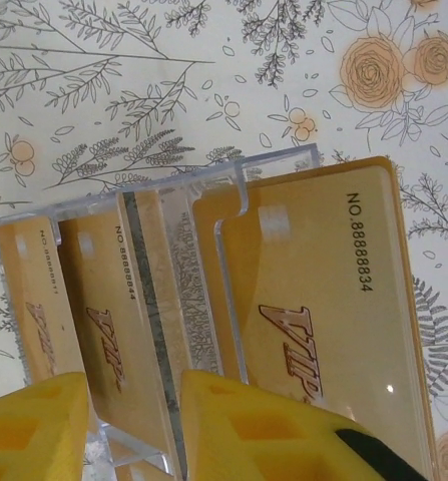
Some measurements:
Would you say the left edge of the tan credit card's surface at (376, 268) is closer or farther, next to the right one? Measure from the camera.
Farther
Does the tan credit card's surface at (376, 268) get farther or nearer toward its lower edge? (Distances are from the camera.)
Farther
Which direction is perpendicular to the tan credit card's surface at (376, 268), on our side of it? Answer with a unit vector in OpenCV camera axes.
[-0.53, 0.20, -0.83]
